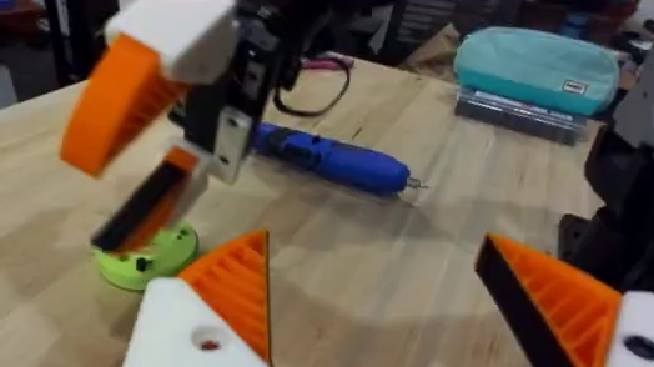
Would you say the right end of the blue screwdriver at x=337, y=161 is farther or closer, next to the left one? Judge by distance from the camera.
Closer.
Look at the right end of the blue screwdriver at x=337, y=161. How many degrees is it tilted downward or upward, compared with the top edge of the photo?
18 degrees down.
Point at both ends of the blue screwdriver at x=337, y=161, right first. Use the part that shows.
x=423, y=188 and x=255, y=134
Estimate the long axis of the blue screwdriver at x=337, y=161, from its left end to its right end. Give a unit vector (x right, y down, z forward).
x=0.92, y=0.32, z=-0.24
